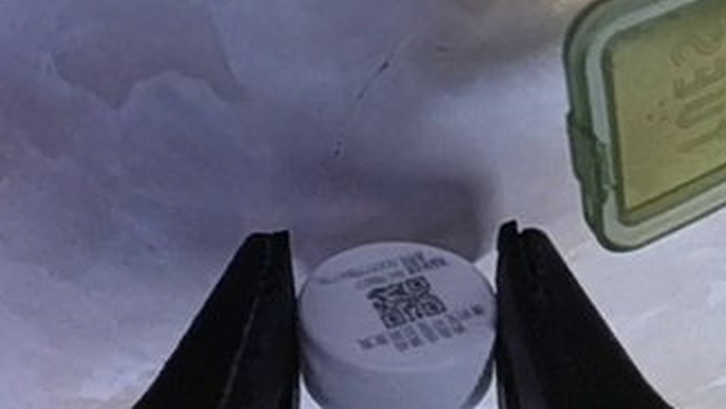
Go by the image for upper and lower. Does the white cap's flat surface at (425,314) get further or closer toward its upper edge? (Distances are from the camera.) further
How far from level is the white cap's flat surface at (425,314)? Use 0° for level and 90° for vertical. 81°
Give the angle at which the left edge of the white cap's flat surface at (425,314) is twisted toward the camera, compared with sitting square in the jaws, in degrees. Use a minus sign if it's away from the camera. 1
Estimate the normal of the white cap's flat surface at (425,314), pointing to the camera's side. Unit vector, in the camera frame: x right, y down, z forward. x=-0.03, y=-0.68, z=-0.74
